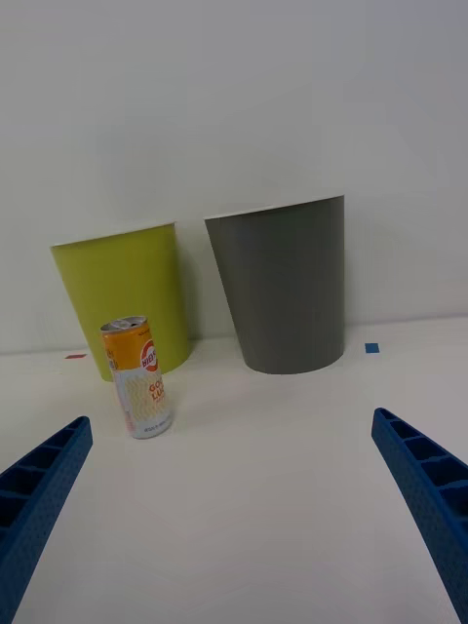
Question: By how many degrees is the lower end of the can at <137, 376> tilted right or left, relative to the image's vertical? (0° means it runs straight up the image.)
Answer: 16 degrees right

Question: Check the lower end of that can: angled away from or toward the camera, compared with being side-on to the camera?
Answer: away

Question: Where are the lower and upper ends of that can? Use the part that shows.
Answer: <154, 435> and <121, 318>

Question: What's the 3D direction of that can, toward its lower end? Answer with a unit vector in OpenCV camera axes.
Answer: x=0.18, y=0.95, z=0.26

